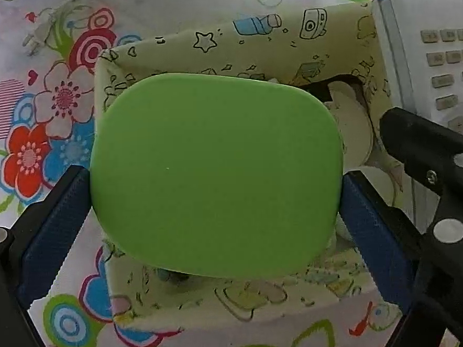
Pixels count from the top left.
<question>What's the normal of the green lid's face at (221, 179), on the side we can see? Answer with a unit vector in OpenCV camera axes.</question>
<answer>[0.05, 0.07, -1.00]</answer>
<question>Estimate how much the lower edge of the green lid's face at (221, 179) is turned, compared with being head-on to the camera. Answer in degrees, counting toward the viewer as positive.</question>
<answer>-5</answer>
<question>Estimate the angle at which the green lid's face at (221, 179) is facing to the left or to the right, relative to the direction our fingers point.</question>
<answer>1° to the left</answer>
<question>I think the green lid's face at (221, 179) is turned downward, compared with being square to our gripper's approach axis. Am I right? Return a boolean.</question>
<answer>false</answer>
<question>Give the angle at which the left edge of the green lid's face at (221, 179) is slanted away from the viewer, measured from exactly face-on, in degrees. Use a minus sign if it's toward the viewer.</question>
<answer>-1</answer>
